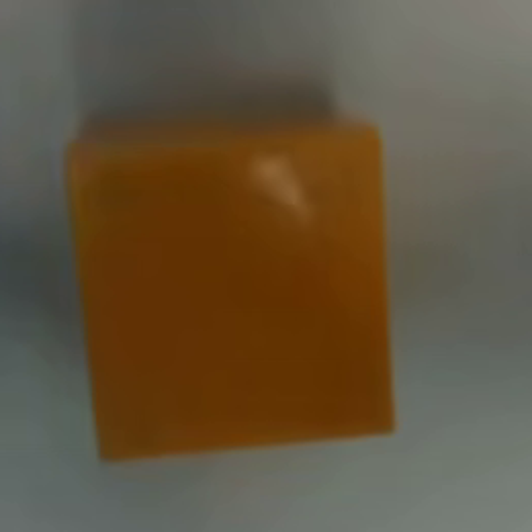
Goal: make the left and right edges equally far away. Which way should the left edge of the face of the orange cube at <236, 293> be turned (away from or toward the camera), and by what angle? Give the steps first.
Normal (right, down, forward): [0.09, 0.16, -0.98]
Result: turn it 4° away from the camera
